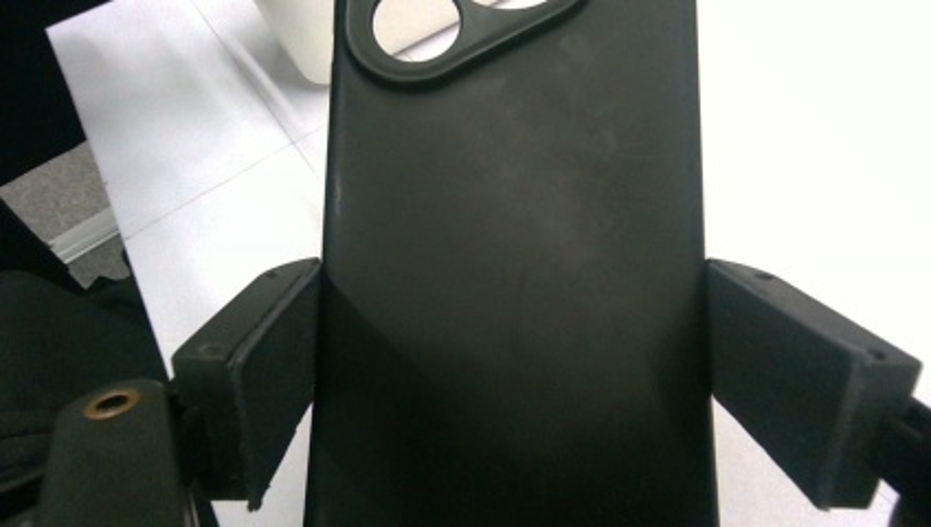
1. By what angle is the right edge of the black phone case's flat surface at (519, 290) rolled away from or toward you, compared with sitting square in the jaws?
Toward by 1 deg
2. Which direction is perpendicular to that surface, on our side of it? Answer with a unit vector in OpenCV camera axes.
(-0.01, -0.10, -1.00)
